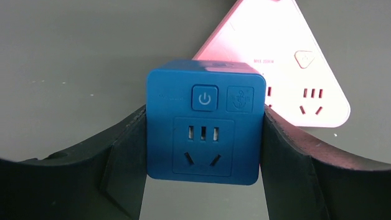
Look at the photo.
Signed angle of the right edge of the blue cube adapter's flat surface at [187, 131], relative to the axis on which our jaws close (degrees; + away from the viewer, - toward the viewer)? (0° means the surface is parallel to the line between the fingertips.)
-1
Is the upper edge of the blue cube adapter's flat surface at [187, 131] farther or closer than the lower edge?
Closer.
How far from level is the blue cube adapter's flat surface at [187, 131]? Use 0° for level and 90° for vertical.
9°.
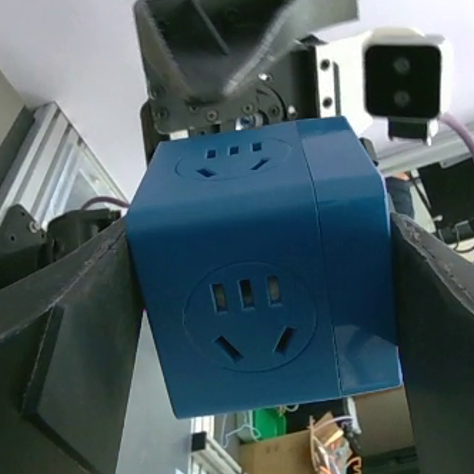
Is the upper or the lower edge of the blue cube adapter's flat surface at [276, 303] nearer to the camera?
Upper.
